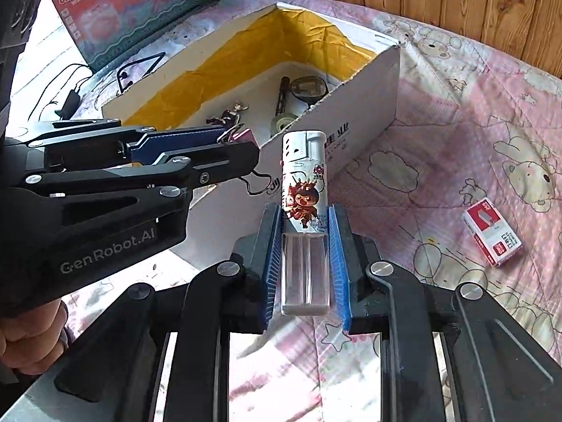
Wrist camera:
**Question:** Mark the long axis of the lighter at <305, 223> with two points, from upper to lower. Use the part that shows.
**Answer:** <305, 131> and <305, 315>

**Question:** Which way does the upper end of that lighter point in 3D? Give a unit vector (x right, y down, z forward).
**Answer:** [0.03, -0.99, 0.15]

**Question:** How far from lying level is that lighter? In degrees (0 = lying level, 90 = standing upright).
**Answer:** 19 deg.

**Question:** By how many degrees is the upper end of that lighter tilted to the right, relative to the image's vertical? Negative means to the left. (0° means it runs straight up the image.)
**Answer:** 0

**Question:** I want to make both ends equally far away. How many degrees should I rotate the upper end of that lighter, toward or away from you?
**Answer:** Turn it 7 deg toward me.

